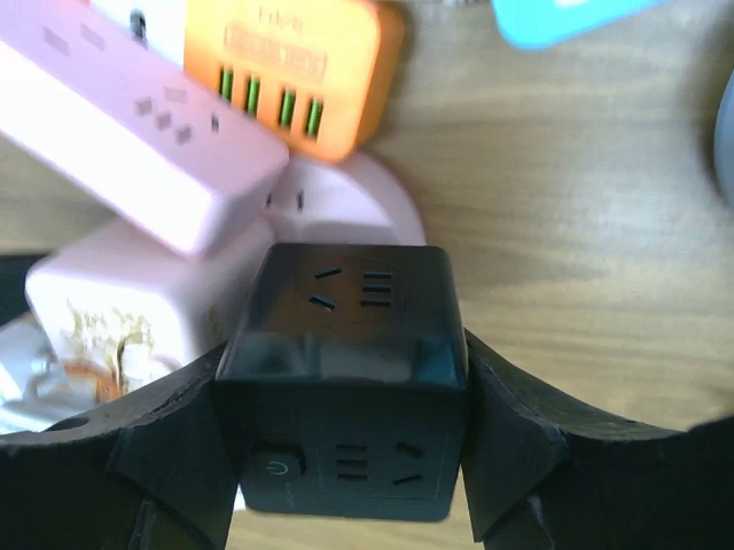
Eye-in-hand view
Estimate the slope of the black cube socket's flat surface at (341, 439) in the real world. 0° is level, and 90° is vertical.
12°.
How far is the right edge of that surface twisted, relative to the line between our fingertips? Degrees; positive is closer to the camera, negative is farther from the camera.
2
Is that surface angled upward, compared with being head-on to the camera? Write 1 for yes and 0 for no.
0
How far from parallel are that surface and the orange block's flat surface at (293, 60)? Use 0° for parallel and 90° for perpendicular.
12°.
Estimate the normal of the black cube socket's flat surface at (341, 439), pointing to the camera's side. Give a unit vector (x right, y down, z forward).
x=-0.04, y=0.54, z=-0.84
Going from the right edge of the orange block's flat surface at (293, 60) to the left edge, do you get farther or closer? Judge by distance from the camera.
Farther.
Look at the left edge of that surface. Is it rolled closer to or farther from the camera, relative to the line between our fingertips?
Farther.
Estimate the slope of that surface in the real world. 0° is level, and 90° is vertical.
0°.
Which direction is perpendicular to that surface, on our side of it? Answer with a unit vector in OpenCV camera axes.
x=-0.25, y=0.48, z=-0.84
